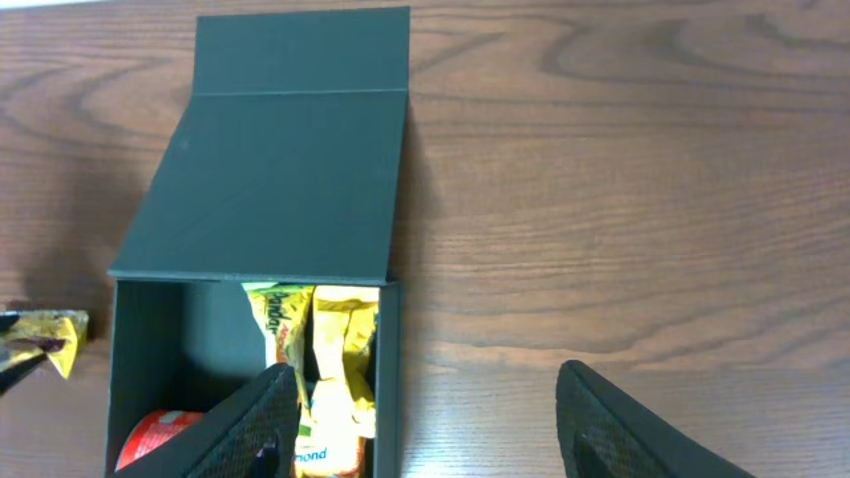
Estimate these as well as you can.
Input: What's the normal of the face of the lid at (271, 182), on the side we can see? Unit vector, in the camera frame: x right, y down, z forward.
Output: (-0.07, -0.50, -0.86)
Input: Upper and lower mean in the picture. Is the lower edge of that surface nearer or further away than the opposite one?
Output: nearer
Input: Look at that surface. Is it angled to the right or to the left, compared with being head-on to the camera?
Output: to the left
